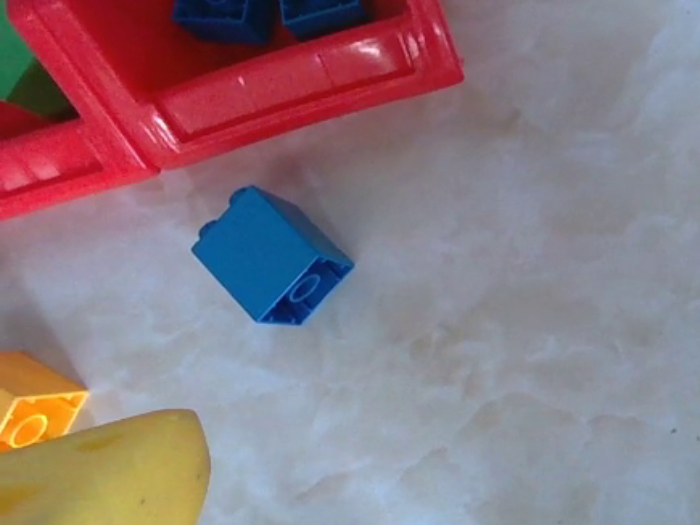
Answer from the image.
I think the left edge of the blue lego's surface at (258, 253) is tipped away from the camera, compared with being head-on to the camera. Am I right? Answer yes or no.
yes
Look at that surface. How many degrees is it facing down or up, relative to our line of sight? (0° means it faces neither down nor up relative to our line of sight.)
up by 10 deg
